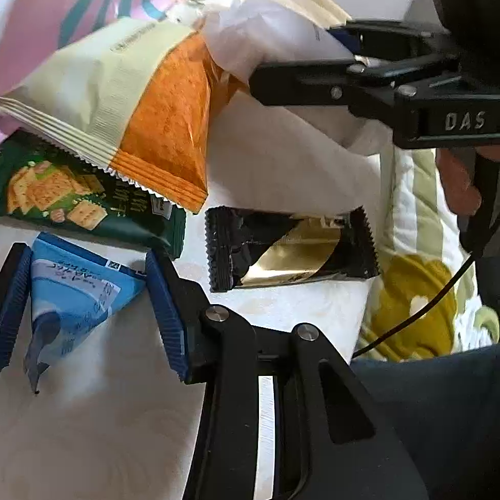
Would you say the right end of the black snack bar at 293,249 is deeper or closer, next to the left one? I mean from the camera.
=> deeper
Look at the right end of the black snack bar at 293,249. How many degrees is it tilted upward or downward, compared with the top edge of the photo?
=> upward by 3°
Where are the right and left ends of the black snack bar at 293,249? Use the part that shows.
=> 380,241 and 204,252
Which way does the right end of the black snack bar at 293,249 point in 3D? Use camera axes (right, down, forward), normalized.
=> x=0.93, y=0.00, z=0.38
